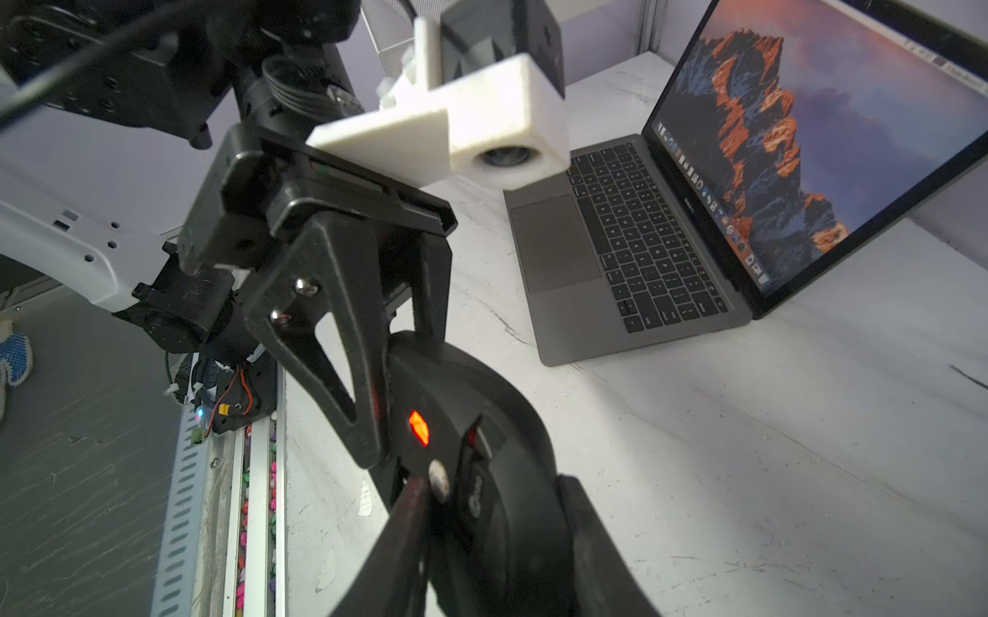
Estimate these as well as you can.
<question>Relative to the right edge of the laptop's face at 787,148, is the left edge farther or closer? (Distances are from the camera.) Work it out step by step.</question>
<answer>Normal (right, down, forward): x=-0.97, y=0.01, z=-0.24
Result: Farther.</answer>
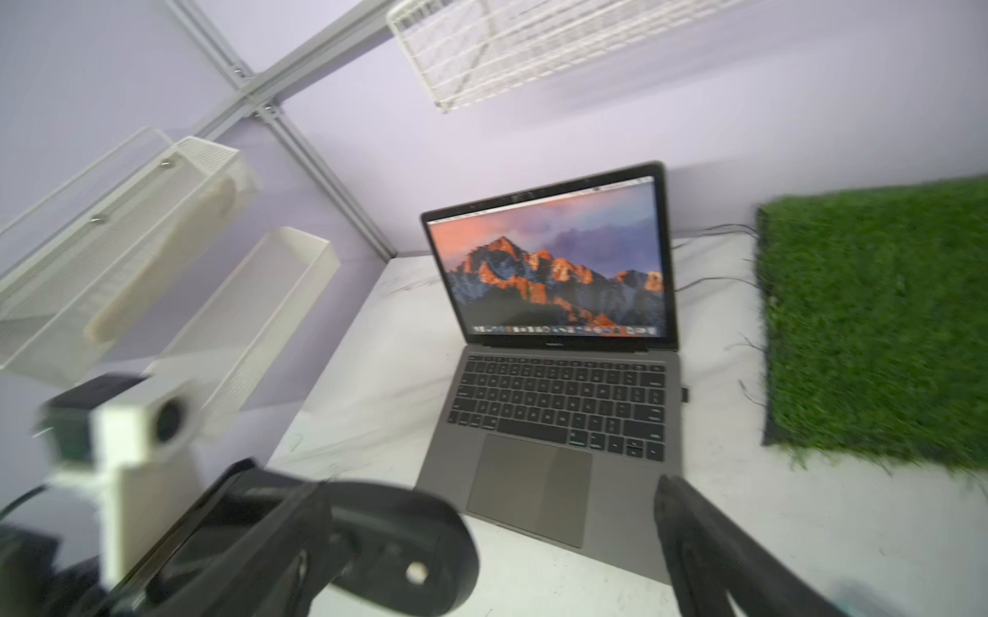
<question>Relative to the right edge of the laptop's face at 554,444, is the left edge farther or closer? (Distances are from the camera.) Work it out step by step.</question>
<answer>Normal (right, down, forward): x=-0.43, y=-0.58, z=-0.70
Result: Farther.</answer>
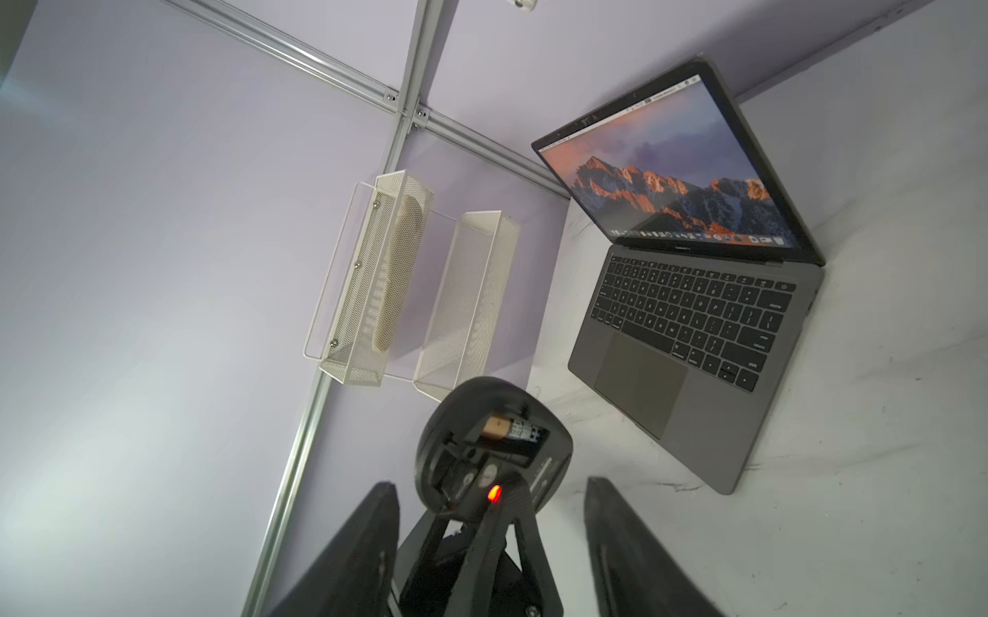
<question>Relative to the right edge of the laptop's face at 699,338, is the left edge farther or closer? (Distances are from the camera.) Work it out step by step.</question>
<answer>Normal (right, down, forward): x=-0.90, y=-0.27, z=-0.33
Result: Farther.</answer>
